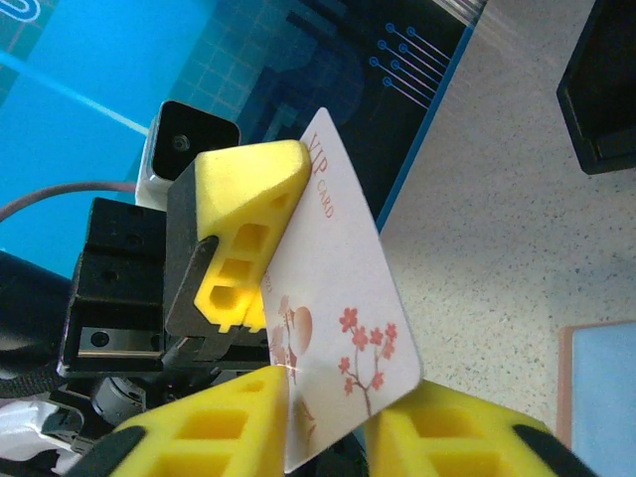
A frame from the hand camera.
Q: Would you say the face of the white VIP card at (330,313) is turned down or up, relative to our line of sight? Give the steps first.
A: Normal (right, down, forward): (-0.84, -0.19, -0.50)
Result: Up
